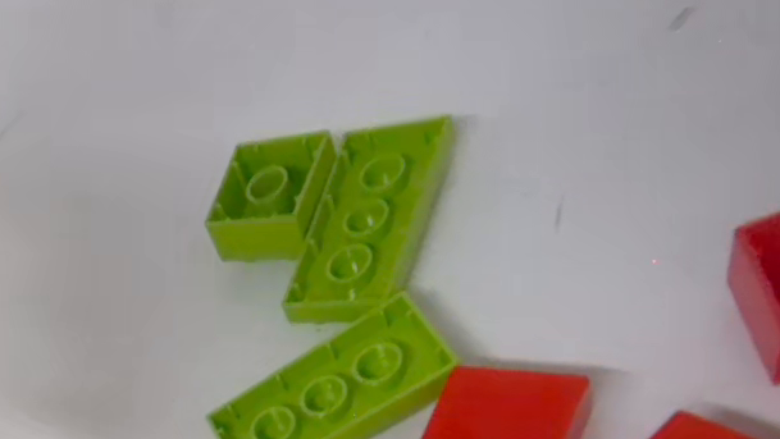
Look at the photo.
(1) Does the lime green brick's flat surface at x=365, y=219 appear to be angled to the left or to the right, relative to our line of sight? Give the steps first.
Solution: Normal (right, down, forward): (-0.17, -0.66, -0.73)
Result: left
